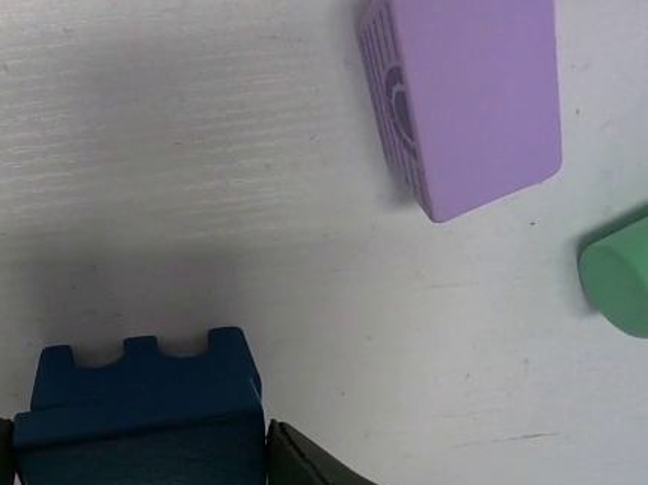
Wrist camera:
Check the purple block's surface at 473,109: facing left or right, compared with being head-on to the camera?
Right
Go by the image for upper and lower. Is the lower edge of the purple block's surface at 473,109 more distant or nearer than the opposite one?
More distant
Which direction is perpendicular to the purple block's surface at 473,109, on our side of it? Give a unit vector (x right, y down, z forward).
x=0.28, y=0.36, z=-0.89
